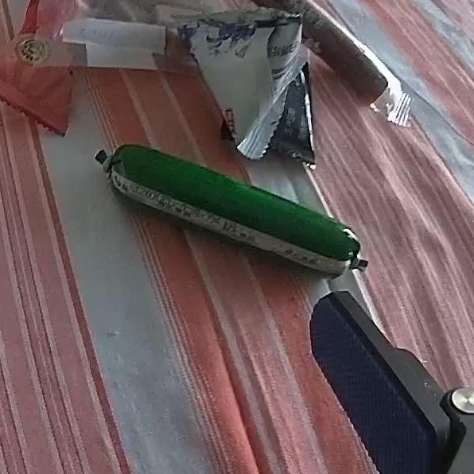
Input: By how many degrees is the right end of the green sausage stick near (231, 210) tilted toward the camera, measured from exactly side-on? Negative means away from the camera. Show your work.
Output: Ends: right (367, 262); left (95, 157)
Axis, left to right (right, down, forward): (0.93, 0.36, 0.11)
Result: -5
